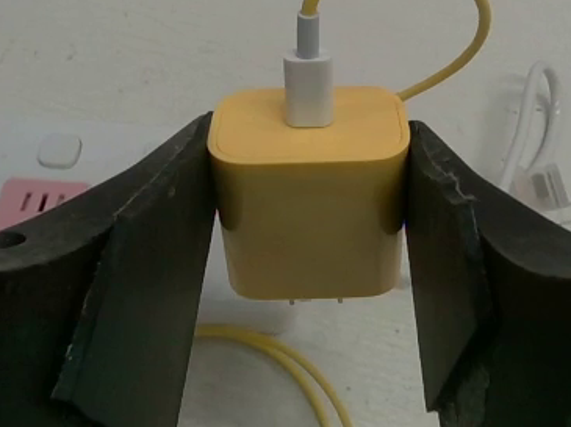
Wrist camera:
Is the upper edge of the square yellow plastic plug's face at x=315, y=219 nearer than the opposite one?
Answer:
yep
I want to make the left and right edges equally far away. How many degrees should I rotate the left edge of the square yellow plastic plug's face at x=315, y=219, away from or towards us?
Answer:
turn it 1 degree towards us
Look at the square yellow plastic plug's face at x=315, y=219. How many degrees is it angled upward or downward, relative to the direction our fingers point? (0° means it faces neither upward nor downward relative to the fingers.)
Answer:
20 degrees upward
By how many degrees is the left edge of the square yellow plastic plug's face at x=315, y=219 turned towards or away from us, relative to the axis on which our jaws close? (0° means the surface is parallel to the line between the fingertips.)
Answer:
1 degree towards us
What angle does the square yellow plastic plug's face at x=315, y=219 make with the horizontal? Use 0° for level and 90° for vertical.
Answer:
71 degrees
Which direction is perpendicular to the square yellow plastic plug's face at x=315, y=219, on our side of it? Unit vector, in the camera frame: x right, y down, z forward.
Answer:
(-0.05, 0.70, -0.71)
